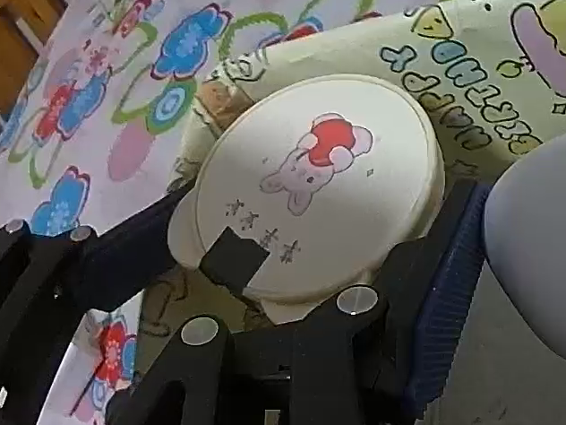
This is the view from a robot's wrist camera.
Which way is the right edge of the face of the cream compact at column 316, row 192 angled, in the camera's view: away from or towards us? towards
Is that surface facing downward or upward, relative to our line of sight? up
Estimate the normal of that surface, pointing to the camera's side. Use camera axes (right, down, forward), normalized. [-0.44, -0.54, -0.72]
